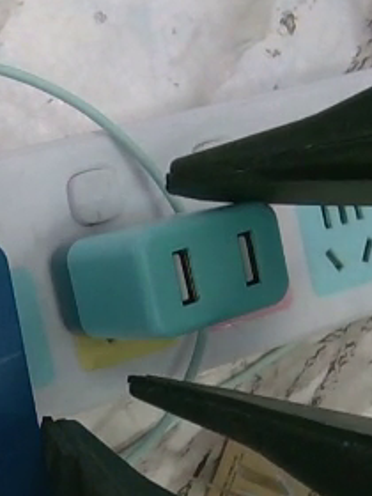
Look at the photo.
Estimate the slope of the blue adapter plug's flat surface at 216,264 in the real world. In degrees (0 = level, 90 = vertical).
2°.
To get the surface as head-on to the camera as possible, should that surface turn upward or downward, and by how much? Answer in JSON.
{"turn": "down", "degrees": 6}
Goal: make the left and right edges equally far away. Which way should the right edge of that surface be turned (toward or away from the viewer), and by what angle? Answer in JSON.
{"turn": "toward", "degrees": 37}
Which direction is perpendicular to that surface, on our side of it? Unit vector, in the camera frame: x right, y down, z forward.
[0.57, -0.11, -0.81]
